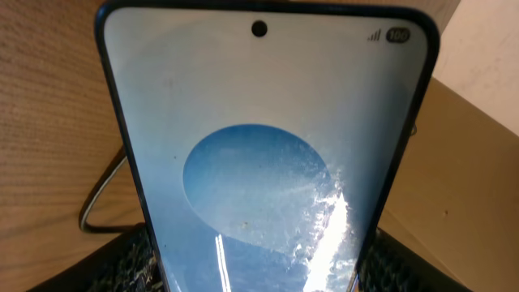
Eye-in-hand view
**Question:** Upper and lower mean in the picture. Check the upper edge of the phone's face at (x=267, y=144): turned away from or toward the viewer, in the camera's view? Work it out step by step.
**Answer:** Normal (right, down, forward): (-0.06, 0.46, -0.88)
Result: toward the viewer

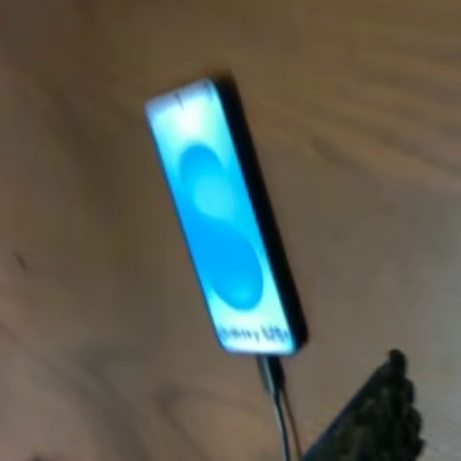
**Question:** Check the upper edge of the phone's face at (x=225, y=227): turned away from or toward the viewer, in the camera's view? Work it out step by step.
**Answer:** Normal (right, down, forward): (-0.77, 0.28, -0.58)
Result: toward the viewer

